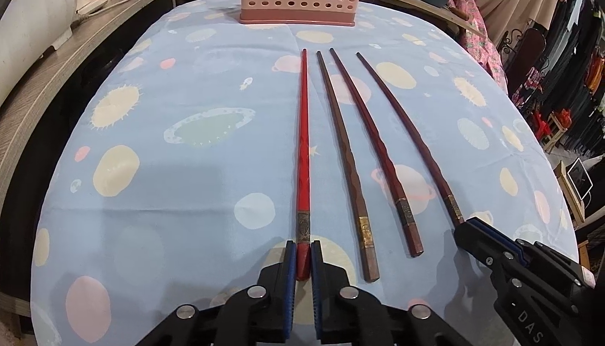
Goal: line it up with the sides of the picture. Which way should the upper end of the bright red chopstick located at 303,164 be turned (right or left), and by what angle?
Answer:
0°
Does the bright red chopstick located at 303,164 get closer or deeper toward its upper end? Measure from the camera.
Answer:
deeper
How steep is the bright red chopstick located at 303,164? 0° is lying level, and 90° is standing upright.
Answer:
0°
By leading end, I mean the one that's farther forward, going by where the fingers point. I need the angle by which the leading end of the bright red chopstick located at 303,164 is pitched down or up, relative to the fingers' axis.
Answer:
up by 45°
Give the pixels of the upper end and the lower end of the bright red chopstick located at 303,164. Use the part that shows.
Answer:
303,49 and 303,280
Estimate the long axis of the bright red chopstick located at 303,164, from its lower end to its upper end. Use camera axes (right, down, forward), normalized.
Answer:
x=0.00, y=-0.84, z=0.54
